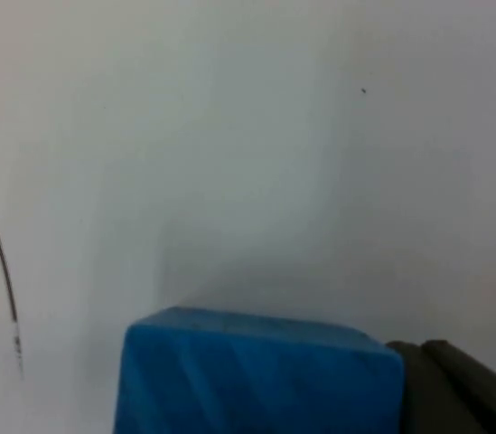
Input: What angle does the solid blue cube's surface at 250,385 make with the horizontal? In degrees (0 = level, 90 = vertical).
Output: 5°
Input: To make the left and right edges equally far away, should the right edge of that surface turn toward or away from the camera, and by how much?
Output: Turn it 5° away from the camera
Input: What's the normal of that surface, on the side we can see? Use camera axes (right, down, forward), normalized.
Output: [-0.09, -0.17, -0.98]
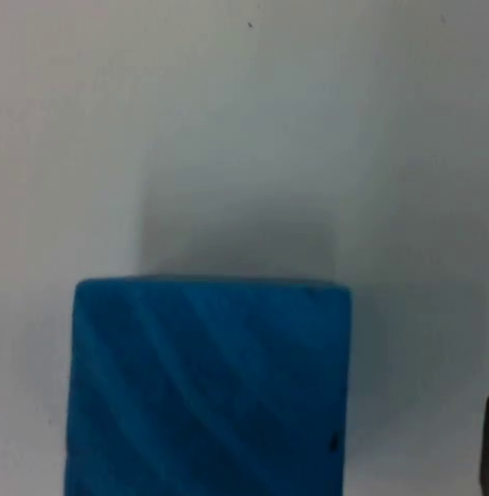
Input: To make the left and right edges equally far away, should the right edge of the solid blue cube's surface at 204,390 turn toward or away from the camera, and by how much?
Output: Turn it 8° away from the camera
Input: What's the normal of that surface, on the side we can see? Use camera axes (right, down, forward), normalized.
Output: [-0.07, -0.05, -1.00]
